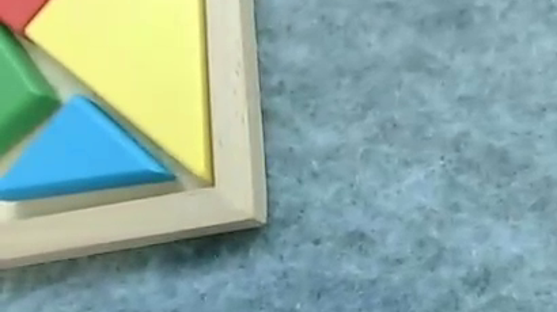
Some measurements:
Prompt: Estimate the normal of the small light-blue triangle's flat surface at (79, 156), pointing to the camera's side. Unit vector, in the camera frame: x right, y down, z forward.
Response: [-0.38, -0.26, -0.89]

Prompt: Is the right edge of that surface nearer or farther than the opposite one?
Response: nearer

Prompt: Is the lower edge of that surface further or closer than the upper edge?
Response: closer

